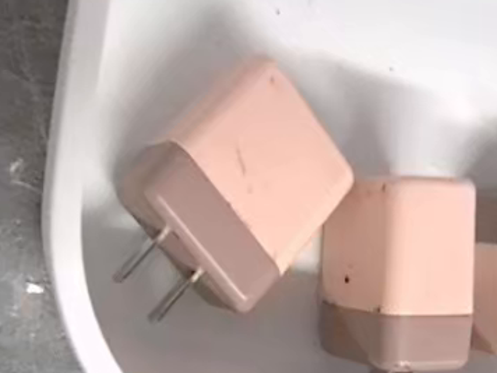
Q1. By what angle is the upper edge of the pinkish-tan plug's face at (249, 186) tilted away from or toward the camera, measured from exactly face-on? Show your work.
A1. Normal (right, down, forward): (0.40, -0.08, -0.91)
Result: away by 5°

